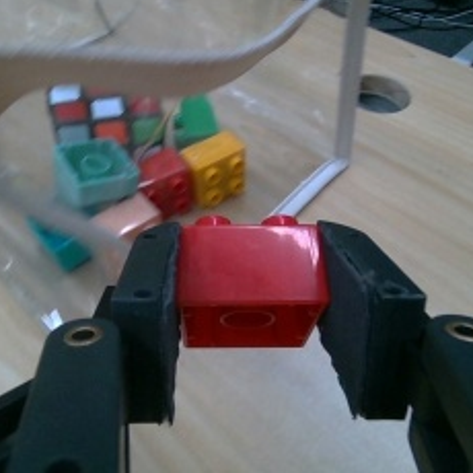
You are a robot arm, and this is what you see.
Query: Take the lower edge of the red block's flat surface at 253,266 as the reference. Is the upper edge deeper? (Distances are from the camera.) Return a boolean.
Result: true
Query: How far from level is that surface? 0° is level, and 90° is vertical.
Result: 5°
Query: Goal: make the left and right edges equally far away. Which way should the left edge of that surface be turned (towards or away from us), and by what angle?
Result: turn it away from us by 2°
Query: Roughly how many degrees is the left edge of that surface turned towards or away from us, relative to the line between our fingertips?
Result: away by 3°
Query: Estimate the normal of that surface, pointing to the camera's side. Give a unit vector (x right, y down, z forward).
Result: (0.00, -0.55, -0.83)
